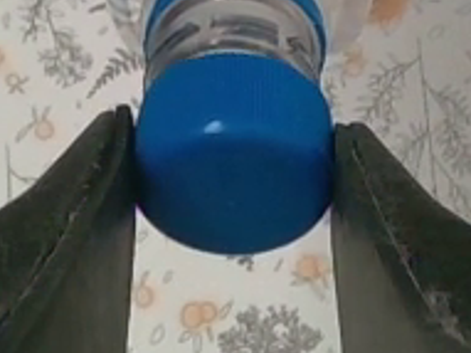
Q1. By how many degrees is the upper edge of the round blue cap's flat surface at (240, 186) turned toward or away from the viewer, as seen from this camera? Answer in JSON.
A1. {"direction": "toward", "degrees": 47}

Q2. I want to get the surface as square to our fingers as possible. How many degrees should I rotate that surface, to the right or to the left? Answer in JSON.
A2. {"turn": "left", "degrees": 3}

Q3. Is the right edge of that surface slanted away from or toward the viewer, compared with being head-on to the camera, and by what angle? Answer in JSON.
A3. {"direction": "away", "degrees": 3}

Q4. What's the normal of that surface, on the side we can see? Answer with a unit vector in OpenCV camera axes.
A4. [0.03, 0.73, -0.69]

